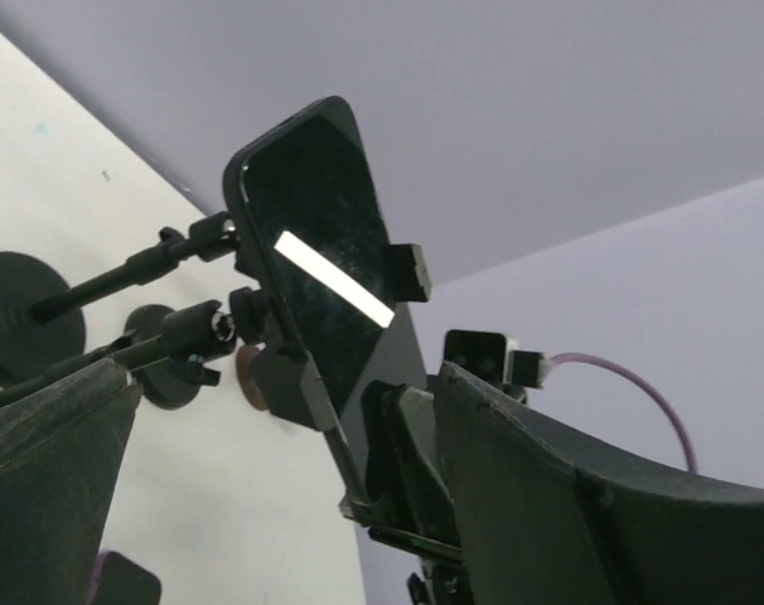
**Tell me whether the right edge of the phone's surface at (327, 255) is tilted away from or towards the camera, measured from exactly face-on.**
away

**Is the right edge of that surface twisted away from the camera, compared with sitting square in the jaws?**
yes

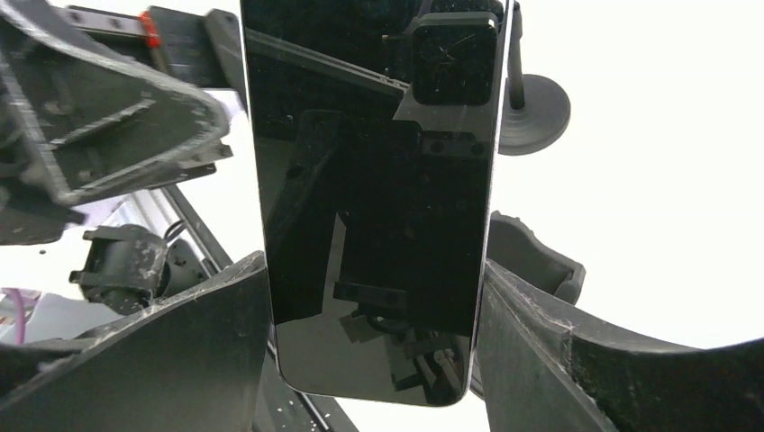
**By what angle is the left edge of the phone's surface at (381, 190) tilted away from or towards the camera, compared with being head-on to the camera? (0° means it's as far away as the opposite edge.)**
away by 5 degrees

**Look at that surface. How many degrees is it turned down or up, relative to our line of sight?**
down by 16 degrees

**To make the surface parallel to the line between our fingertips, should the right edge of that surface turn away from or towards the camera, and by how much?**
turn it away from the camera by 5 degrees

